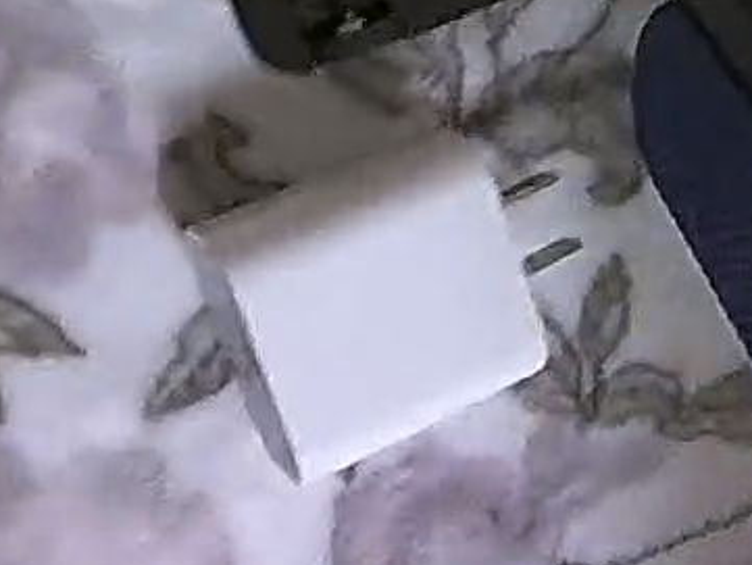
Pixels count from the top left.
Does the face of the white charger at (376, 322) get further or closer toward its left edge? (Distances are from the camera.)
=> closer
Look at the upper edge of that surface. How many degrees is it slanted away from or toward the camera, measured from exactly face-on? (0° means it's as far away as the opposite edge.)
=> toward by 11 deg
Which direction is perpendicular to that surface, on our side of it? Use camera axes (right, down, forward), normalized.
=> (0.34, 0.15, -0.93)
